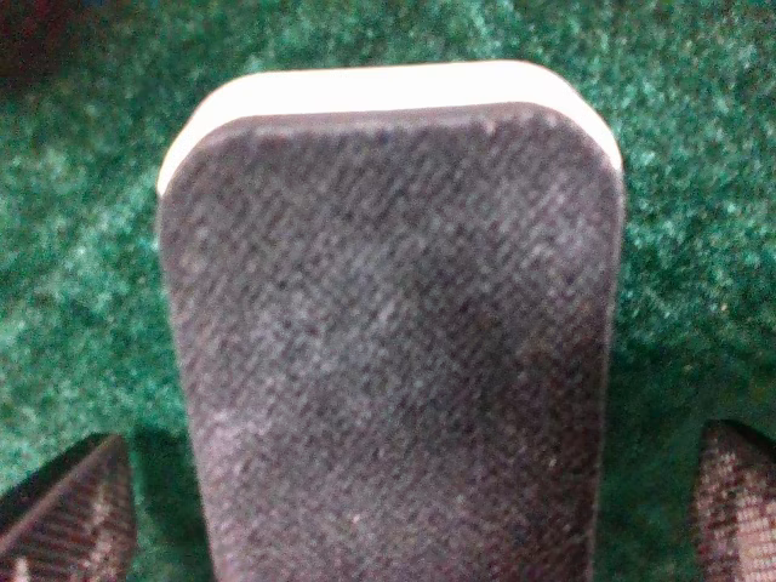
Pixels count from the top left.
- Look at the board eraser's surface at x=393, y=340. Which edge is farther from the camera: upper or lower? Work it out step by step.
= Normal (right, down, forward): x=0.02, y=0.37, z=-0.93
Result: The lower edge
